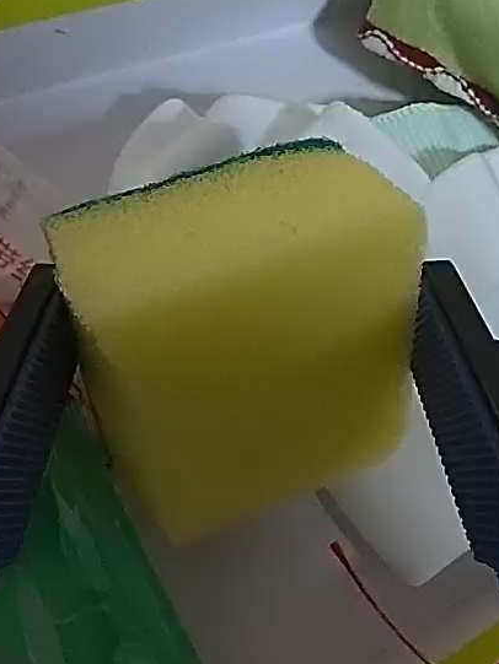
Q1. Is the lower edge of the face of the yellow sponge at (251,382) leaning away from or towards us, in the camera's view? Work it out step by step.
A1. Normal (right, down, forward): (0.32, 0.59, -0.74)
Result: Away.

